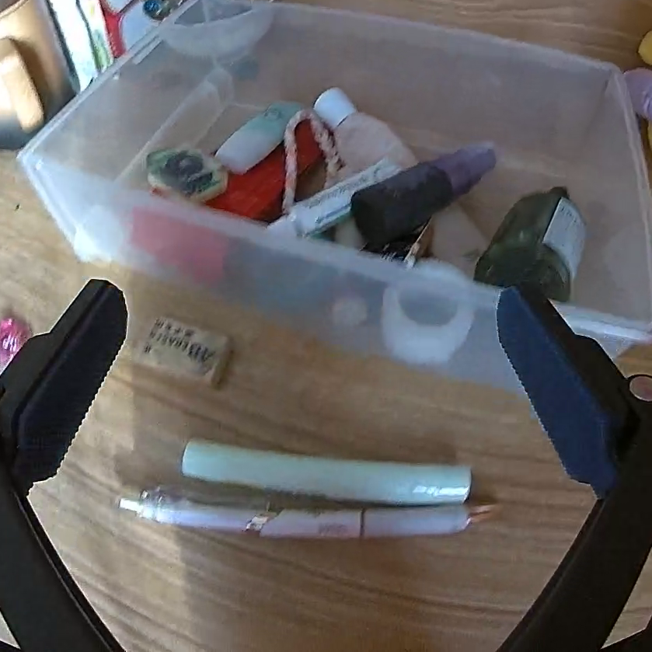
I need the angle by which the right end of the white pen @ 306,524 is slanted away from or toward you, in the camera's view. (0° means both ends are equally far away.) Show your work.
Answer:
Ends: right 495,513; left 118,499
Axis, left to right (right, down, forward): x=1.00, y=0.01, z=-0.03
Result: 4° toward me
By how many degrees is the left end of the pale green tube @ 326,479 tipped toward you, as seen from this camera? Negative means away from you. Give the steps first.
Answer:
Ends: left 183,455; right 470,484
Axis, right to left (right, down, forward): x=-0.99, y=-0.10, z=0.07
Result: -2
